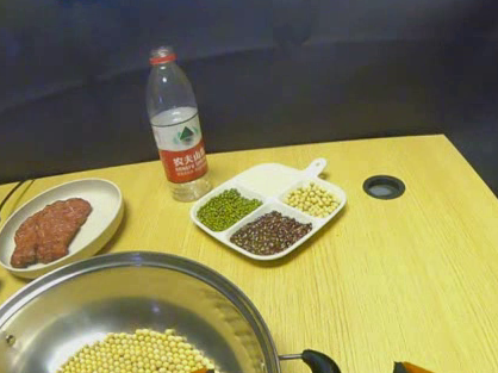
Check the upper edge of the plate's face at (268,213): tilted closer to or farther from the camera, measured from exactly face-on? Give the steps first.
Normal (right, down, forward): (-0.20, -0.80, -0.57)
Result: Farther.
